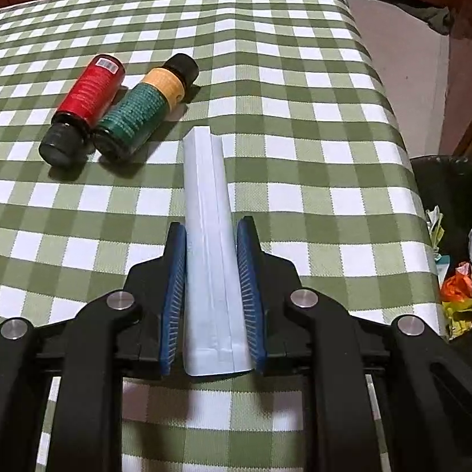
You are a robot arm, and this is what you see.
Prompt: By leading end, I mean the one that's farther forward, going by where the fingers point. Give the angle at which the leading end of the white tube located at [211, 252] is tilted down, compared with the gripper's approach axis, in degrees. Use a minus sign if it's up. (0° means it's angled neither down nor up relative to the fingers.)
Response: -35

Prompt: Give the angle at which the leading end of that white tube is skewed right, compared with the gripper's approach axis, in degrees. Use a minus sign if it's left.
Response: -4

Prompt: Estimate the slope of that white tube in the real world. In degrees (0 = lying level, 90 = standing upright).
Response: 2°

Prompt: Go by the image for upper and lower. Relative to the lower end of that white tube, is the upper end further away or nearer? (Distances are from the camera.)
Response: further away

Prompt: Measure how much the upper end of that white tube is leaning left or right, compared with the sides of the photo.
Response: 4° left

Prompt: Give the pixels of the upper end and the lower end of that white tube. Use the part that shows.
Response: [203, 126] and [220, 376]

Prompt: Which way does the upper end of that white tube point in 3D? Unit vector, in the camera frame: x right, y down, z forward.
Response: (-0.10, -0.90, 0.43)

